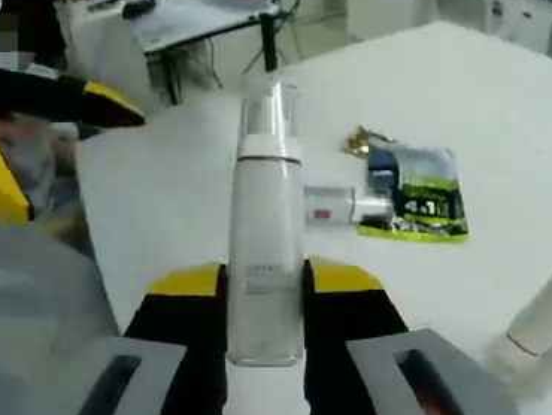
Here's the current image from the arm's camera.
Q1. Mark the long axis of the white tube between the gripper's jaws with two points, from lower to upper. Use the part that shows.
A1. (x=261, y=365) and (x=270, y=84)

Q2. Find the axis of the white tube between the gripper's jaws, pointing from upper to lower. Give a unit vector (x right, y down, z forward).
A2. (-0.02, 0.95, -0.31)

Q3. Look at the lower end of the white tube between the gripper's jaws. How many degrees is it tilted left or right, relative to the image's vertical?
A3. 2° left

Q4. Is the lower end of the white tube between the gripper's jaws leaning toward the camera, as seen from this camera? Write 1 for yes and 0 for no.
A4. 1

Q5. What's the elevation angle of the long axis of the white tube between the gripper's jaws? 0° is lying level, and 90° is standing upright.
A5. 25°

